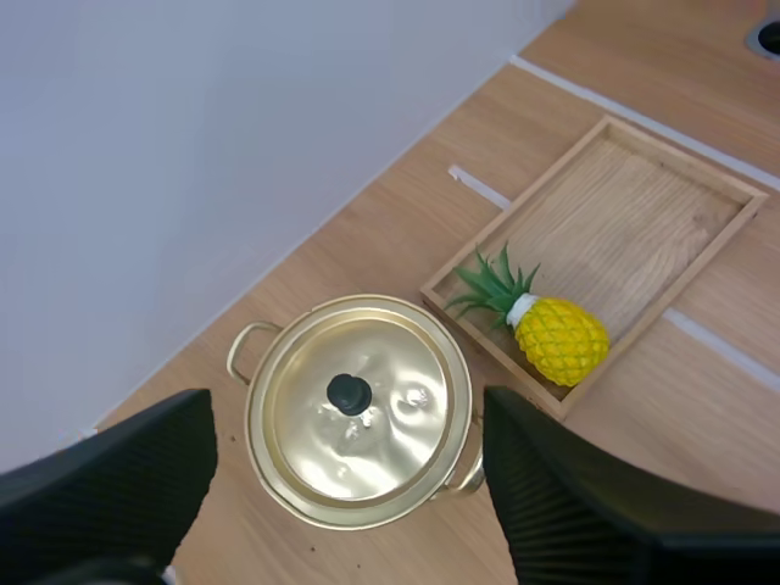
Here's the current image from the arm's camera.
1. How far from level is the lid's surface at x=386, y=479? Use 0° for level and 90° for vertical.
1 deg
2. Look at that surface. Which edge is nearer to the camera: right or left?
right
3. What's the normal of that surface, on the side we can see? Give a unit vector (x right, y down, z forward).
[-0.24, -0.43, -0.87]
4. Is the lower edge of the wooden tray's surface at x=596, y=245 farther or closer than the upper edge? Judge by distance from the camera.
closer
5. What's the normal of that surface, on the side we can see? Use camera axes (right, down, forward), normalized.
[-0.23, -0.42, -0.88]
